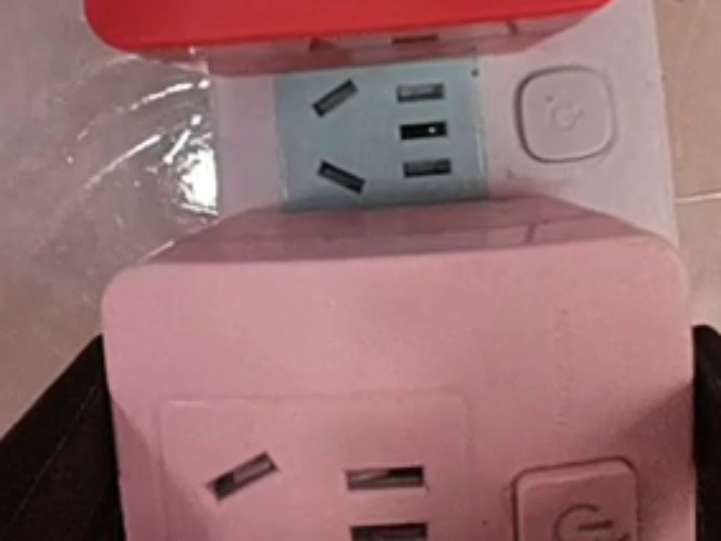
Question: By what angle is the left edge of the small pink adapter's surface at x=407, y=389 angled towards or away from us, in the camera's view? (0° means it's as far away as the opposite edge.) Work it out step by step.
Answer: Normal (right, down, forward): (-0.05, 0.16, -0.99)
Result: 0°.

